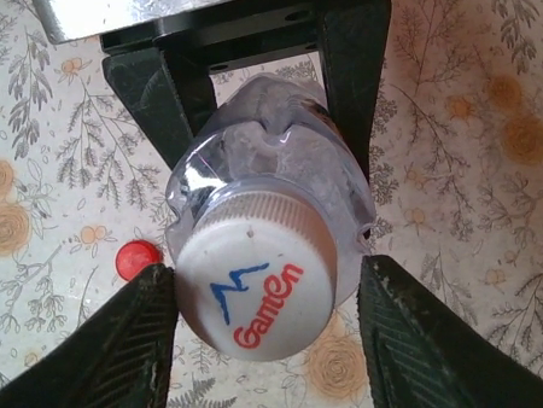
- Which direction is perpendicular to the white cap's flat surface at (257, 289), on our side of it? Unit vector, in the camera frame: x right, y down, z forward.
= (-0.09, 0.45, -0.89)
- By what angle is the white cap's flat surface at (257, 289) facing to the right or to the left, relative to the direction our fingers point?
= 6° left
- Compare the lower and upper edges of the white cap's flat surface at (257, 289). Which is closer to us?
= upper
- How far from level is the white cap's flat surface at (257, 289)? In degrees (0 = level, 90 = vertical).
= 32°
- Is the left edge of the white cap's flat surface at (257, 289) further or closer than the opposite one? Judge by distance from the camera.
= further
